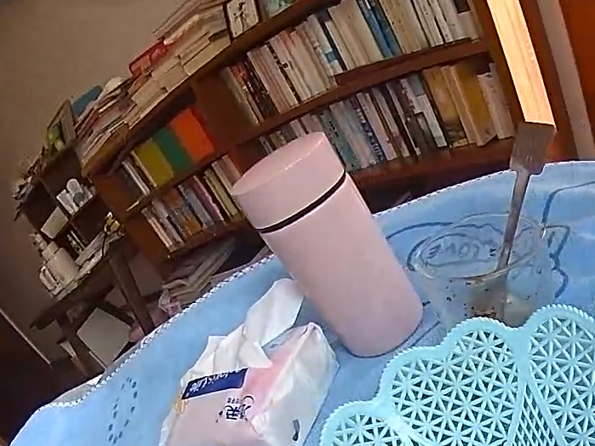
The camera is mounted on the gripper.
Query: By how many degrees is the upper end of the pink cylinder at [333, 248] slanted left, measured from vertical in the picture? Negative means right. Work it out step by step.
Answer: Ends: upper [273, 151]; lower [396, 347]
Result: 32
